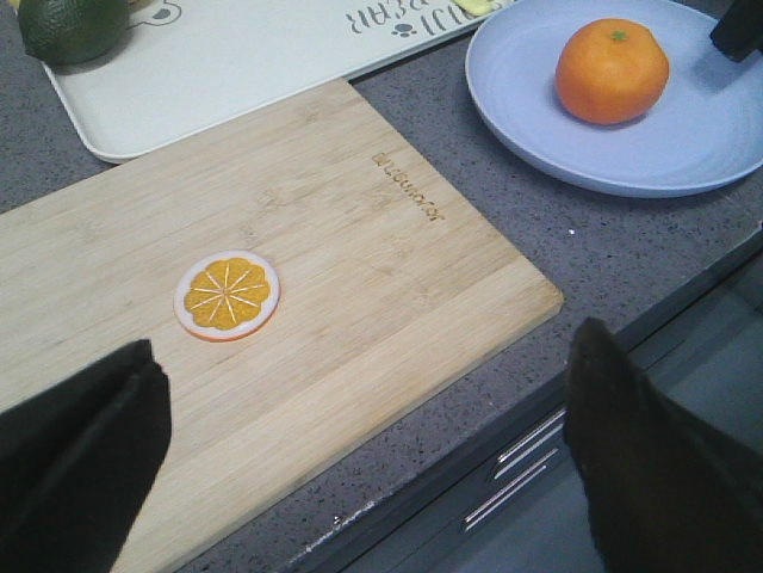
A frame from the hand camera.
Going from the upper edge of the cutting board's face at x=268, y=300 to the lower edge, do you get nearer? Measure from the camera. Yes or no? yes
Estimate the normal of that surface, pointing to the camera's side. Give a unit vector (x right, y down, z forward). [0.01, -0.54, -0.84]
